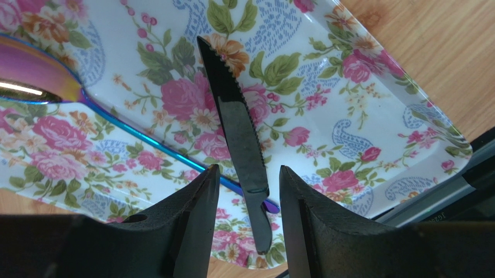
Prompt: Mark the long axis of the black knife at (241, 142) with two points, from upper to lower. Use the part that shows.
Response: (211, 32) and (271, 251)

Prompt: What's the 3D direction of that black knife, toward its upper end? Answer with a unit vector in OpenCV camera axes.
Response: [-0.19, -0.77, -0.61]

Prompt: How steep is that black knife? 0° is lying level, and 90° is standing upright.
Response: 2°.

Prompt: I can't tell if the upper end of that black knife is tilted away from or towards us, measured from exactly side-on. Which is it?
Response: Towards.

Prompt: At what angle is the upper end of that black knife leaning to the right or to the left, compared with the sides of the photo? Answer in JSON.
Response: {"direction": "left", "degrees": 15}

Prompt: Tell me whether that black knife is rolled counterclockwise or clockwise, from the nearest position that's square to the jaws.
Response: CCW.

